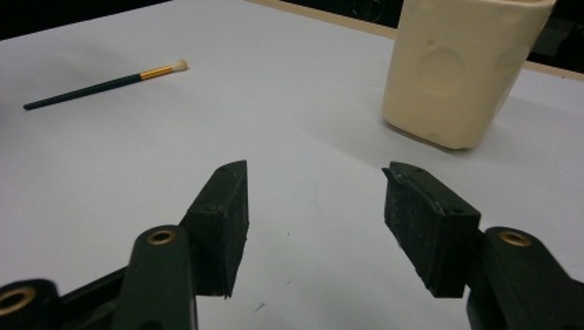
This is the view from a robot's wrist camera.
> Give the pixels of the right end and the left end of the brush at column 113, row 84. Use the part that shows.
column 187, row 64 and column 23, row 108
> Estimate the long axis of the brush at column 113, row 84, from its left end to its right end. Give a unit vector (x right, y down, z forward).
x=0.83, y=-0.39, z=0.40
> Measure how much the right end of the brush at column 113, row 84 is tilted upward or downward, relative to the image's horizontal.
15° up
